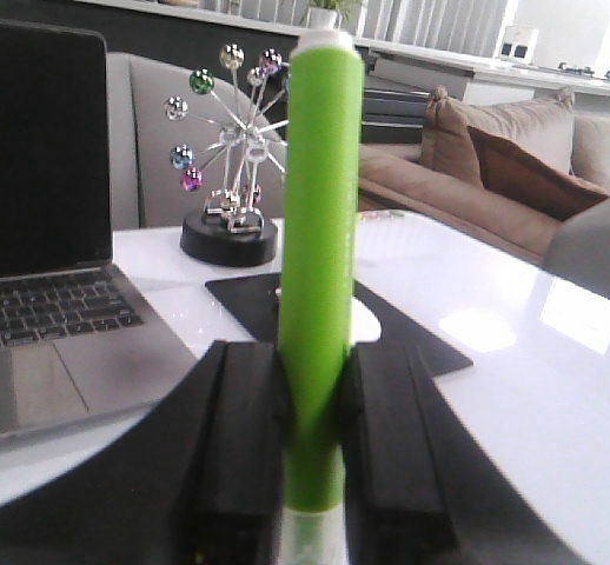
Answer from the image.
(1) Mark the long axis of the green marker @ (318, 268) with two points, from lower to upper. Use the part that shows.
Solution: (312, 511) and (323, 29)
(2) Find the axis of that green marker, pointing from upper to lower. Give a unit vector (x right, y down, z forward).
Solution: (-0.02, 0.99, 0.10)
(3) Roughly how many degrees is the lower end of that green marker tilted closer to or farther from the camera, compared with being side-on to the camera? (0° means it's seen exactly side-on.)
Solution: 5° farther
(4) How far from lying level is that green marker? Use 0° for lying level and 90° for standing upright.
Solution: 69°
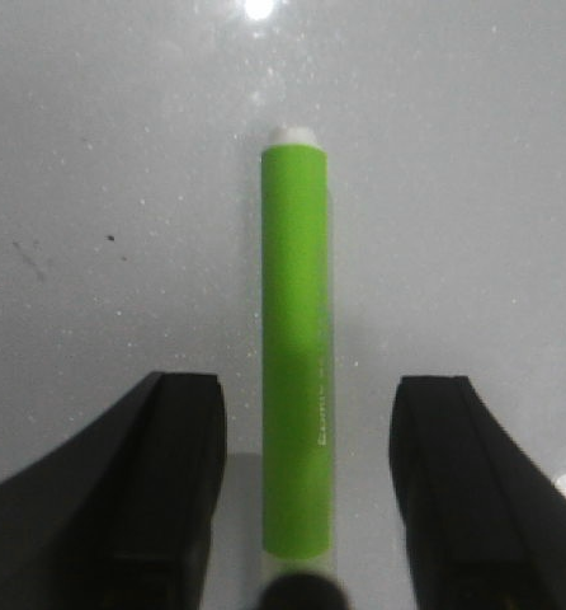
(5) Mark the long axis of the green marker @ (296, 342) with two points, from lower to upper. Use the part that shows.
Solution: (299, 575) and (292, 128)
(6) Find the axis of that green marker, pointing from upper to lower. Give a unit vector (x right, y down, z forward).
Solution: (0.01, 1.00, -0.04)
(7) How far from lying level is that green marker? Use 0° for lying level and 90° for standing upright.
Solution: 1°
